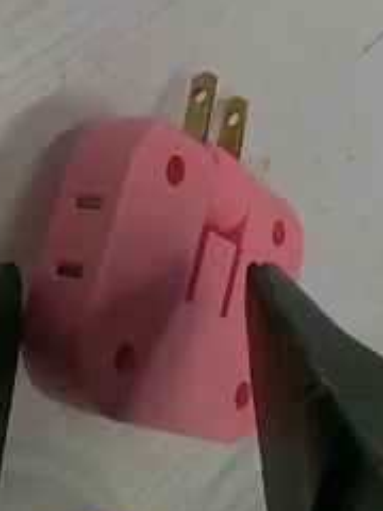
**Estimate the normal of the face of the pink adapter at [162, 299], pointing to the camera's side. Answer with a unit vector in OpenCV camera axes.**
x=0.74, y=0.15, z=-0.66

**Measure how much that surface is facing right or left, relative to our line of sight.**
47 deg right

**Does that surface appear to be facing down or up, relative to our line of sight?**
Down

